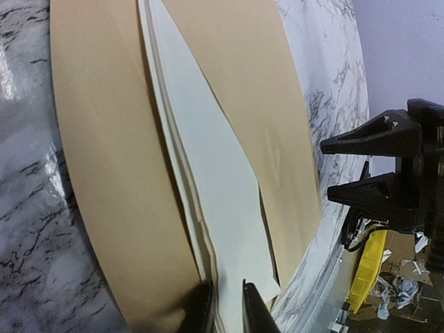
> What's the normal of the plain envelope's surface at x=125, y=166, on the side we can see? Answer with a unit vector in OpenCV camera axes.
[0.71, 0.09, -0.70]
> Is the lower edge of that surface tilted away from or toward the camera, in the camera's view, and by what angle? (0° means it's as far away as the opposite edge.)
Away from the camera by 5 degrees.
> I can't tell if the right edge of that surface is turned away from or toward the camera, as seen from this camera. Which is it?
Away from the camera.
